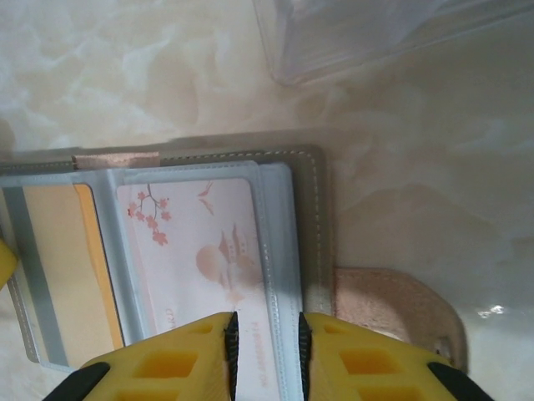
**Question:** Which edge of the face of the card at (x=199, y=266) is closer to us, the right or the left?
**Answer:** right

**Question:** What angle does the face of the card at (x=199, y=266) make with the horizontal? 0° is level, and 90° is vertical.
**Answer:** 2 degrees

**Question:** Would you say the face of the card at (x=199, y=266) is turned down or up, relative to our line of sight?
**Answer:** down

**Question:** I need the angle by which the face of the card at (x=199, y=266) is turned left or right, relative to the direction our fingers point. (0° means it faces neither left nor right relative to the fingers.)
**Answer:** 18 degrees left

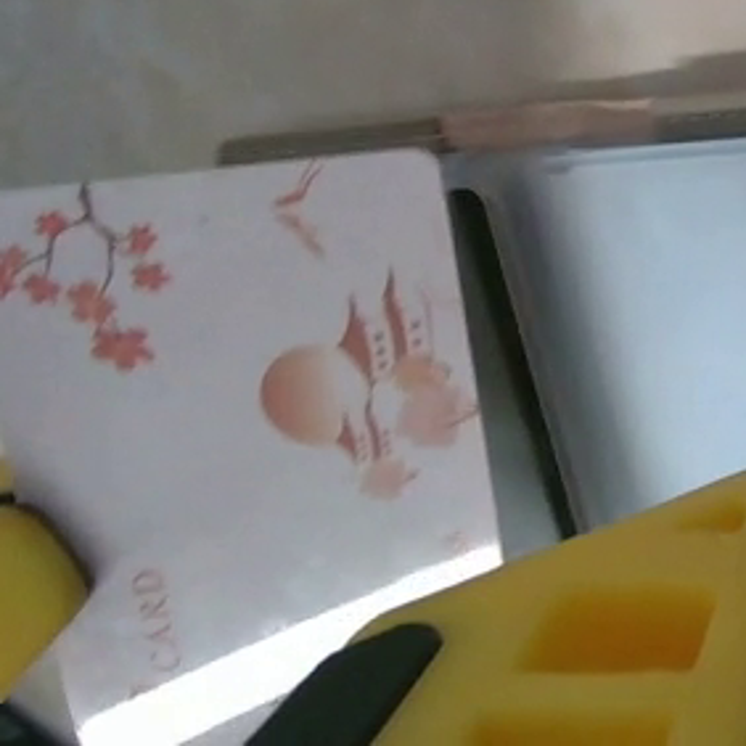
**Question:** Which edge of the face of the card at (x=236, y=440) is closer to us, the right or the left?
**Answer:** right

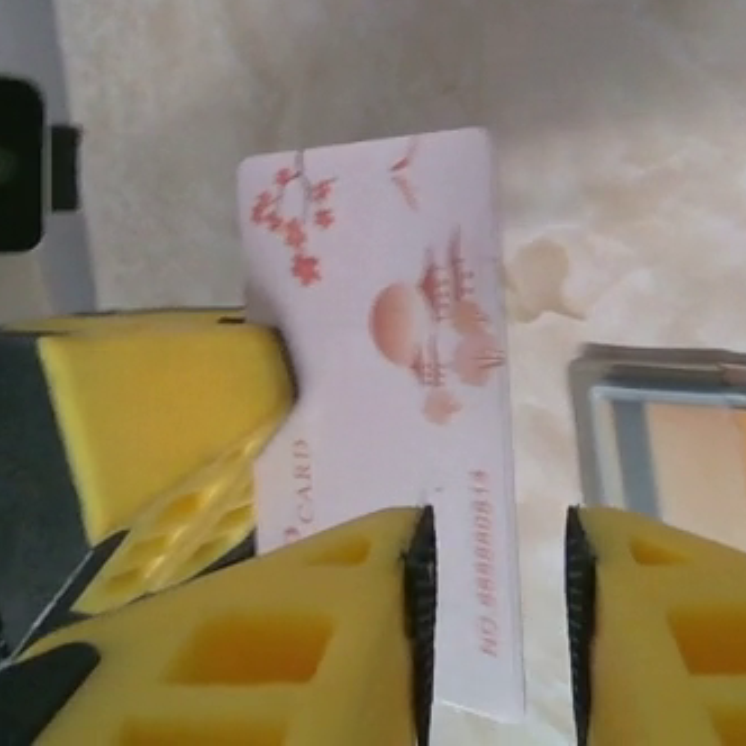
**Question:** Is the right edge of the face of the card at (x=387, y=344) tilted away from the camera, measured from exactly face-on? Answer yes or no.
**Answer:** no

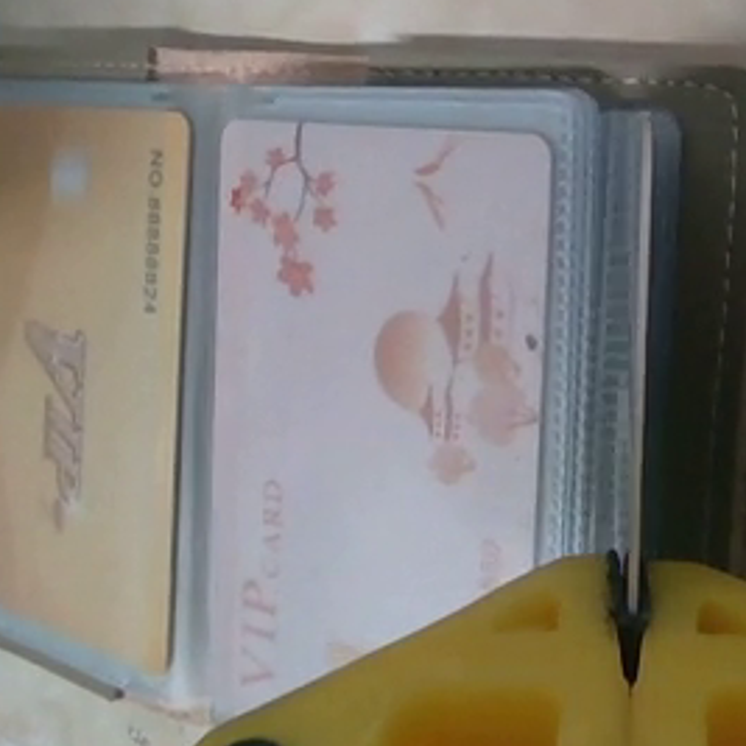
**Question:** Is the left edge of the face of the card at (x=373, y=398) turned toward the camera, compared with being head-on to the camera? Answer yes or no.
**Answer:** no

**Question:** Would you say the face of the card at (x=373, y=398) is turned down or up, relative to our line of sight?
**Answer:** down

